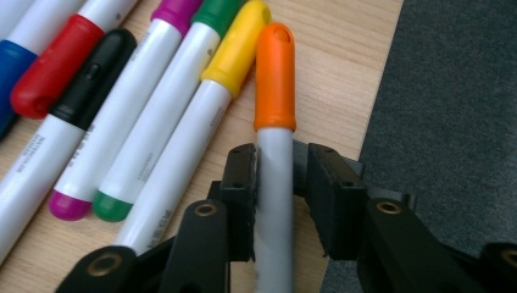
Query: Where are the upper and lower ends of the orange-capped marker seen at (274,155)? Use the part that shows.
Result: (274,23) and (275,291)
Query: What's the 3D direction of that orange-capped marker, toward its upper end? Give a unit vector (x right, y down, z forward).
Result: x=0.01, y=-0.99, z=0.17
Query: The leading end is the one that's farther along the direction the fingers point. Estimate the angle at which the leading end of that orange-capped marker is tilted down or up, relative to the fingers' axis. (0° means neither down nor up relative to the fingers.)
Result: Up by 62 degrees
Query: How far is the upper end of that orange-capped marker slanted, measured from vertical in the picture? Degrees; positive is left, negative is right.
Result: 0
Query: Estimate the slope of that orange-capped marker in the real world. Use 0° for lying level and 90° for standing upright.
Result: 2 degrees
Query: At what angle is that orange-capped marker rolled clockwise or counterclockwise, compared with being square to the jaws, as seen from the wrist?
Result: 0 degrees
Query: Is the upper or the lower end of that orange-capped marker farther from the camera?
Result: Upper
